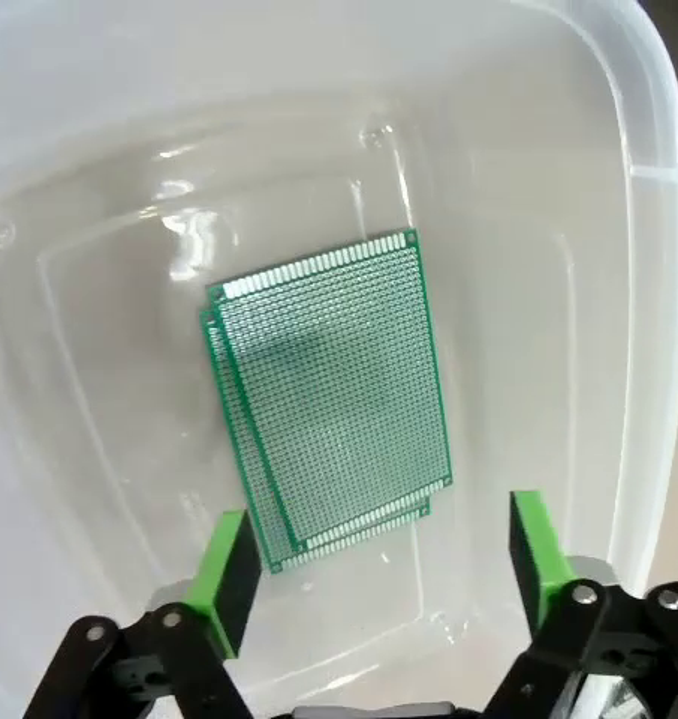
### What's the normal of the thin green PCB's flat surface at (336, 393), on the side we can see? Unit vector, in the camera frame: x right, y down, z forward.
[0.35, 0.31, -0.88]

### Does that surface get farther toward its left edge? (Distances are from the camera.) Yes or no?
No.

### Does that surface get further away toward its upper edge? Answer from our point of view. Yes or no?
No.

